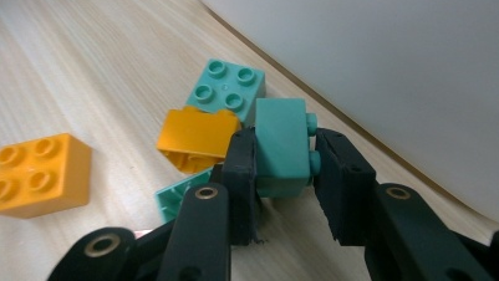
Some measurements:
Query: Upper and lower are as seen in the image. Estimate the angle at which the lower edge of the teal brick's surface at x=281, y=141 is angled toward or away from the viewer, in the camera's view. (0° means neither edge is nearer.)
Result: 18 deg toward
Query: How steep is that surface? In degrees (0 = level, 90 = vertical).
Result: 6 deg
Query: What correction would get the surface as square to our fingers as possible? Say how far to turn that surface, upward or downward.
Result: Turn it 38 deg down
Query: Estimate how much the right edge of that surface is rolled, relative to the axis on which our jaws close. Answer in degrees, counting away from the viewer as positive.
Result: -2
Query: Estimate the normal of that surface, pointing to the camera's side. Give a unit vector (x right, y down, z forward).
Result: x=-0.08, y=-0.32, z=-0.94
